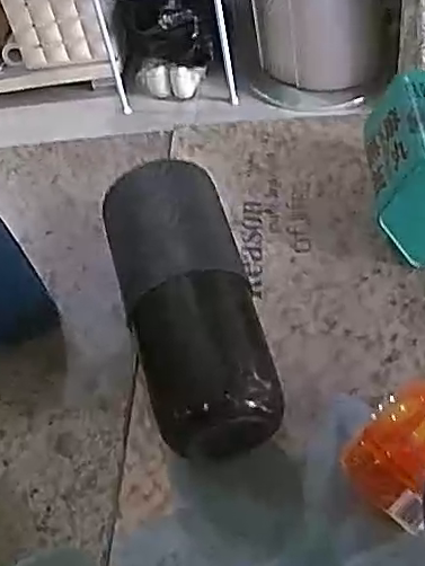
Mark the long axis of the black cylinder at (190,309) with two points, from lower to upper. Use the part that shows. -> (230,456) and (150,162)
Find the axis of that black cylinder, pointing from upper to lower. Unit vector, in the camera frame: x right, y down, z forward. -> x=0.24, y=0.81, z=-0.53
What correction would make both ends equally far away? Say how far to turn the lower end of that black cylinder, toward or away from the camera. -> Turn it 32° away from the camera
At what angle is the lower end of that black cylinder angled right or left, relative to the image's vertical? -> 15° right
